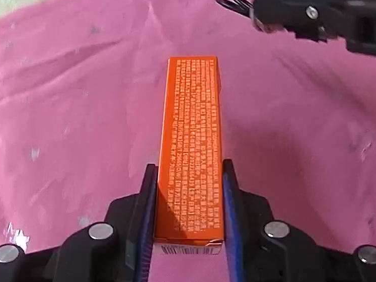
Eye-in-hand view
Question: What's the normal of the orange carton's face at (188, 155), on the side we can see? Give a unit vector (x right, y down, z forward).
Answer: x=-0.03, y=-0.57, z=-0.82

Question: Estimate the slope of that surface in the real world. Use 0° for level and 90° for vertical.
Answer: 6 deg

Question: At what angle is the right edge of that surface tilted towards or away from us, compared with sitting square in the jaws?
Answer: towards us by 3 deg

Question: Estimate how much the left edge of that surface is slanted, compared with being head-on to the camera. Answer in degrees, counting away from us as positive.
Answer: 2

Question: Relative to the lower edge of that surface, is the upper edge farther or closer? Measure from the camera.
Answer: farther

